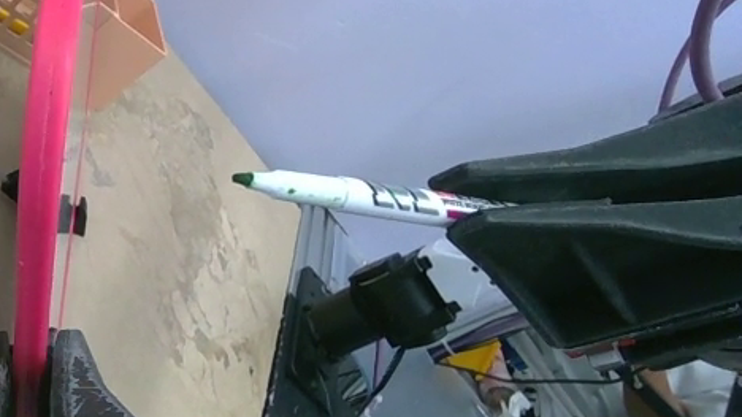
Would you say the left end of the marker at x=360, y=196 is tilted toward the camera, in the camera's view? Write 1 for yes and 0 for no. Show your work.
Ends: left x=232, y=178; right x=507, y=218
Axis, right to left (right, down, forward): (-0.77, -0.12, -0.63)
Result: 1
